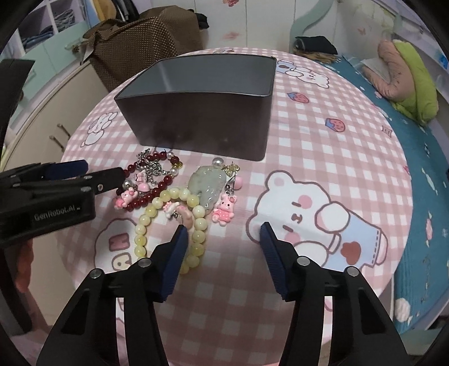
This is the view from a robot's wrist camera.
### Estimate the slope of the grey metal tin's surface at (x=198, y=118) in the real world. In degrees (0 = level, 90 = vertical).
89 degrees.

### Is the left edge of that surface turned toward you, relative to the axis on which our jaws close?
No.

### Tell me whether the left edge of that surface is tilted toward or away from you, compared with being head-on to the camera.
Away.

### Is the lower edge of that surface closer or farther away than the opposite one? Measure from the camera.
Farther away.

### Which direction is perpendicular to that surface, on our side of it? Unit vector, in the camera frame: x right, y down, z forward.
x=-0.28, y=0.83, z=-0.48

